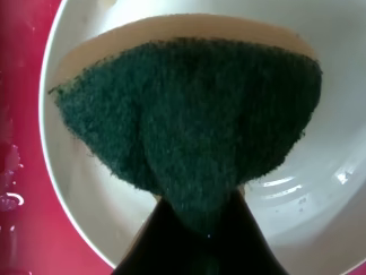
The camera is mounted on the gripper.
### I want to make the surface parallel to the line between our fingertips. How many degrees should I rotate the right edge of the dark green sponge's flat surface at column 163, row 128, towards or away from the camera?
turn it 4° away from the camera

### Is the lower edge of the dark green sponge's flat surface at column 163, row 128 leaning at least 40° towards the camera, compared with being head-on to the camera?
no

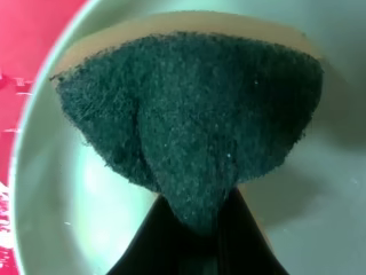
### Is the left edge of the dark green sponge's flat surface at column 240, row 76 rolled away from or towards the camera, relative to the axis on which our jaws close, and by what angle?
5° towards the camera

